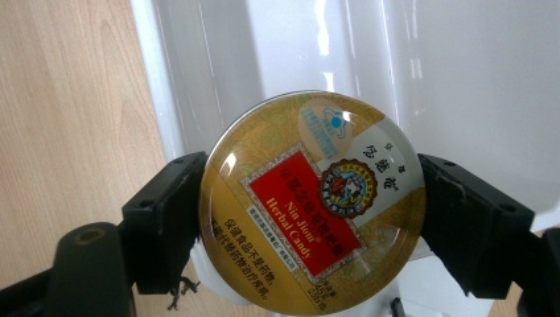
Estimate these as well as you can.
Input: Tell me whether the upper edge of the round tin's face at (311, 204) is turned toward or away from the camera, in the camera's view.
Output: Toward the camera
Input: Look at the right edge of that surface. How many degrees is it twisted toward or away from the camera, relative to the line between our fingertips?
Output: 3° away from the camera
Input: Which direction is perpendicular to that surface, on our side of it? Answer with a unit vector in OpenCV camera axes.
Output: x=0.06, y=0.11, z=-0.99
